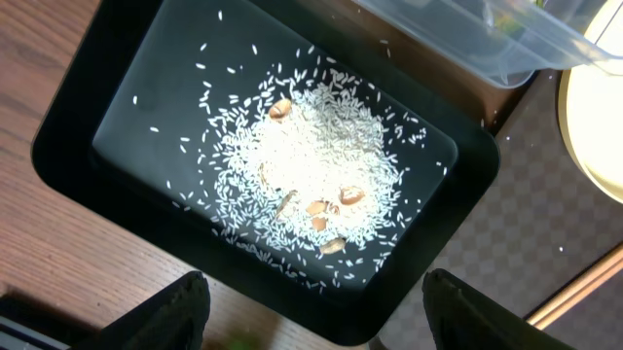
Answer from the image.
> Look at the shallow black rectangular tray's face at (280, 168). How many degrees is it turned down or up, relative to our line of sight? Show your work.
Normal (right, down, forward): x=0.01, y=0.19, z=-0.98
Result: 10 deg down.
